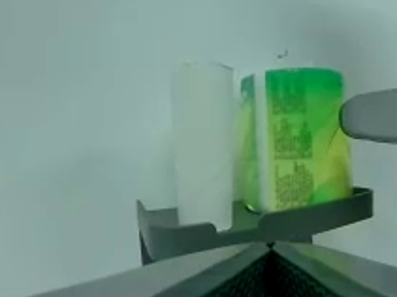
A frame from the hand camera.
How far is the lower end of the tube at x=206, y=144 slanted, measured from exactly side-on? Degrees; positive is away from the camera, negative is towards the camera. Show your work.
Ends: lower x=209, y=229; upper x=205, y=61
Axis, upper to lower (right, down, forward): (0.03, 1.00, 0.04)
Result: 2

